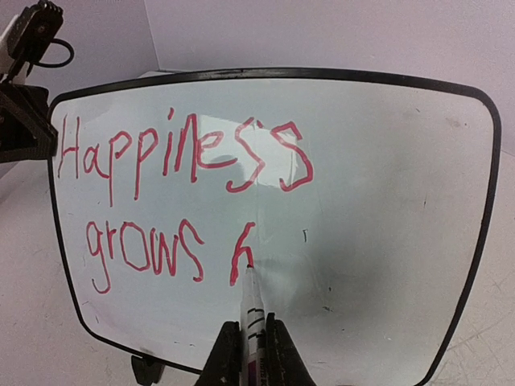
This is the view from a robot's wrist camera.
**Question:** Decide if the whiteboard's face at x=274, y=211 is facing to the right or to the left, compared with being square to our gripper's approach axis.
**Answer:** left

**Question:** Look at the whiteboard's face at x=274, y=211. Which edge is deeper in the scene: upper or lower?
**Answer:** lower

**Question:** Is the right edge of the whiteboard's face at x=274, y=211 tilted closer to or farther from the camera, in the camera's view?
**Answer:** closer

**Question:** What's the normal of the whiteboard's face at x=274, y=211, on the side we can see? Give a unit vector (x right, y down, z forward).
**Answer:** (-0.20, 0.20, -0.96)

